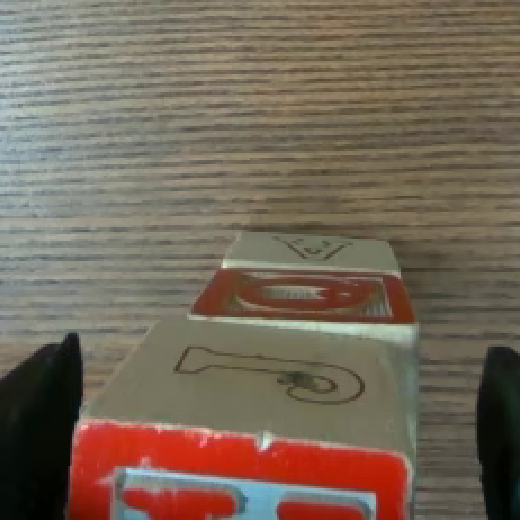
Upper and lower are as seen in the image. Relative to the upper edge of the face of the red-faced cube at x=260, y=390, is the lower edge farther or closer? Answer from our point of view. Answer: Closer
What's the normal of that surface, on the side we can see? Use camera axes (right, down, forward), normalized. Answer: (0.07, -0.97, -0.24)
